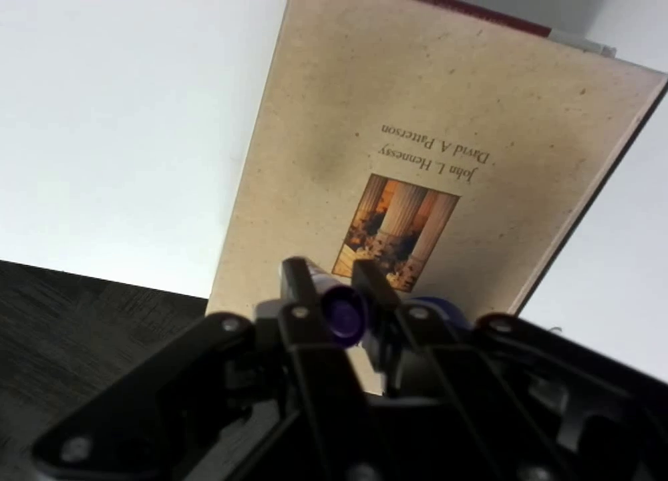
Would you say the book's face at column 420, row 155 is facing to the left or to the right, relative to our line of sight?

Right

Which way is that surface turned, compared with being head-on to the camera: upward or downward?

Down

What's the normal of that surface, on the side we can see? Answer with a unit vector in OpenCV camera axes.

(0.10, 0.48, -0.87)

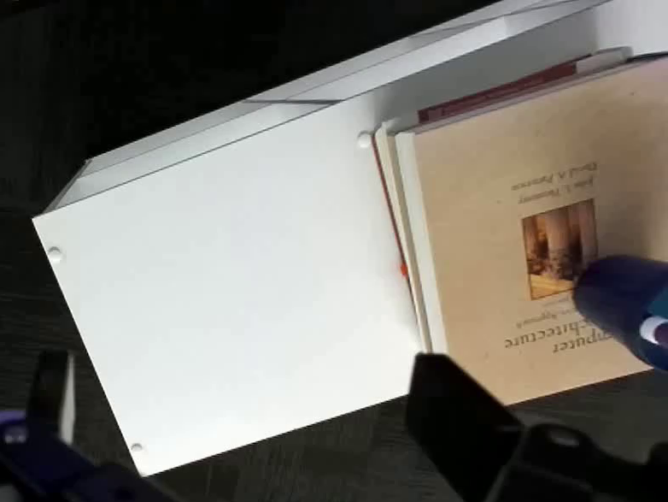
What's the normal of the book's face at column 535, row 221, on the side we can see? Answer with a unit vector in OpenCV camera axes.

(0.27, 0.23, -0.93)

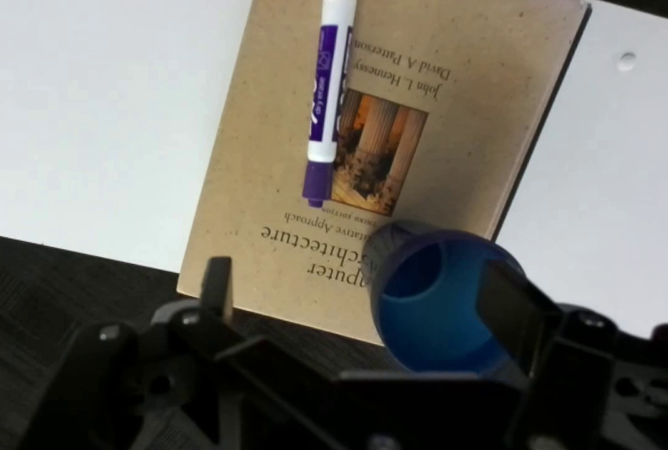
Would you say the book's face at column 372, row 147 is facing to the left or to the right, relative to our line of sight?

Right

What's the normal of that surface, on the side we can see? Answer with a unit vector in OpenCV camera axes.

(0.15, 0.22, -0.96)

